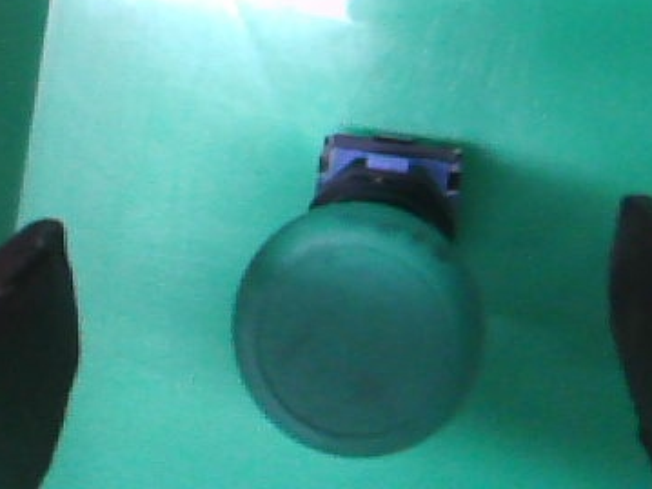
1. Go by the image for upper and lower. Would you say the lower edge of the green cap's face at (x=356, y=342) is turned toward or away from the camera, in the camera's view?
Away.
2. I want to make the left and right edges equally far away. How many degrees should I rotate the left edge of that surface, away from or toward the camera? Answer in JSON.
{"turn": "toward", "degrees": 5}
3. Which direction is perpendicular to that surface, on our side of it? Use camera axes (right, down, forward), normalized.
[-0.11, 0.29, -0.95]
